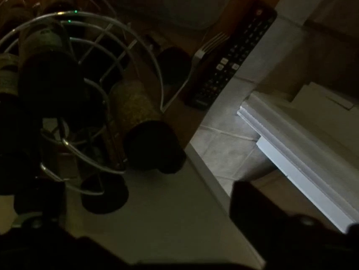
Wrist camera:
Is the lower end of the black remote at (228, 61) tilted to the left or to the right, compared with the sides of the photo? to the left
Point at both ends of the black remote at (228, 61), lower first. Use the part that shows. (193, 109) and (269, 6)
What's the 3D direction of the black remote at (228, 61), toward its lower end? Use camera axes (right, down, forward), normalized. (-0.54, 0.76, 0.36)
